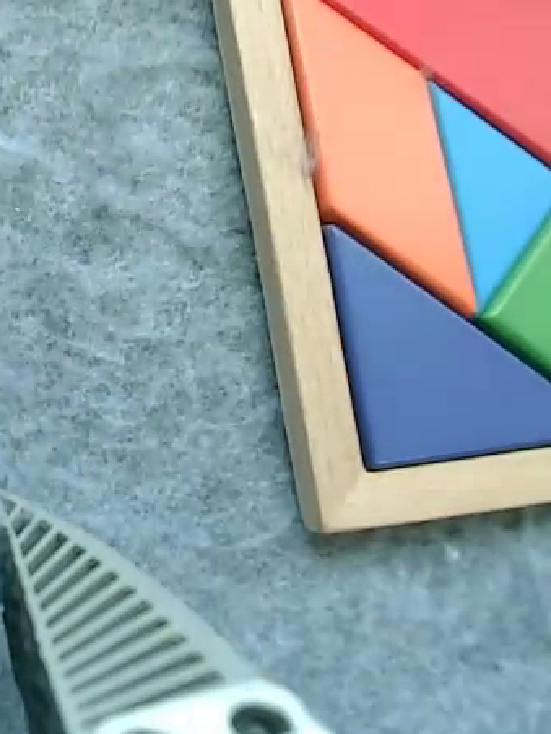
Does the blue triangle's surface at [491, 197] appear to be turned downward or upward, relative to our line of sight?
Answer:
up
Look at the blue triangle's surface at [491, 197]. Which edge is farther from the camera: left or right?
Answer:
right
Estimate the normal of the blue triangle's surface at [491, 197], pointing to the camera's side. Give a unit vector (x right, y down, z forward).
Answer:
(0.35, -0.18, -0.92)
